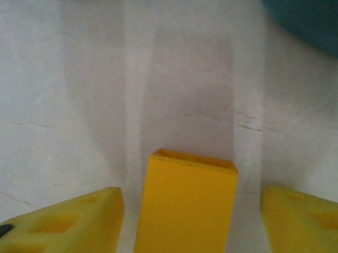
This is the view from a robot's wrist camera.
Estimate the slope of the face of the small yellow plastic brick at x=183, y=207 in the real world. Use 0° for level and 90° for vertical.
1 deg

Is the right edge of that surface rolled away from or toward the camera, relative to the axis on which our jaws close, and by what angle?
3 deg toward

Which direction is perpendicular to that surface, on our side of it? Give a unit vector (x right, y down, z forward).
[-0.15, 0.07, -0.99]

